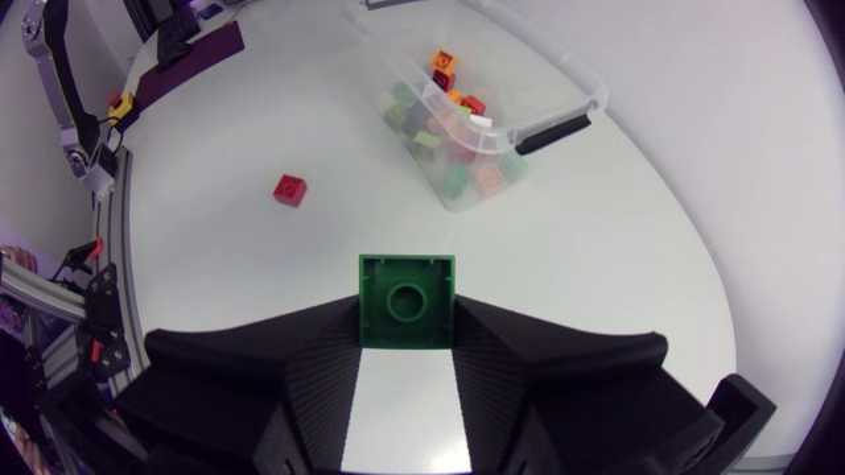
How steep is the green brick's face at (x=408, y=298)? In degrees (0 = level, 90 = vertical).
11°
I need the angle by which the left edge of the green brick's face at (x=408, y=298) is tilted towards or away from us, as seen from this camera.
towards by 1°
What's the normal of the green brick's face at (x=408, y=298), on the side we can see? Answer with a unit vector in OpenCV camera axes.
[0.06, -0.19, -0.98]
